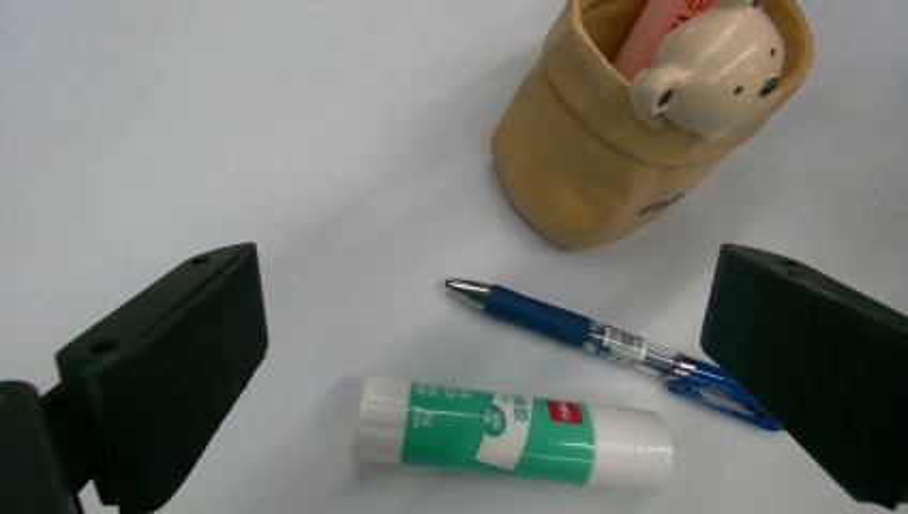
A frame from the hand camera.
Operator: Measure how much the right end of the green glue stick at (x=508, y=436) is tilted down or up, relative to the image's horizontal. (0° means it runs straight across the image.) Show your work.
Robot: Ends: right (x=671, y=460); left (x=359, y=414)
Result: 8 degrees down.
